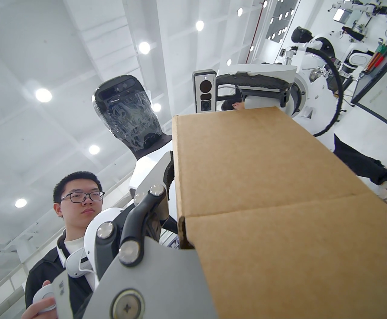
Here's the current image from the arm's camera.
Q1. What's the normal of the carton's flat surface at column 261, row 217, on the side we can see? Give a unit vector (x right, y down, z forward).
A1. (-0.03, -0.66, -0.75)

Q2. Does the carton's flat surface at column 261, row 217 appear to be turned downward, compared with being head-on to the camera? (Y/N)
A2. N

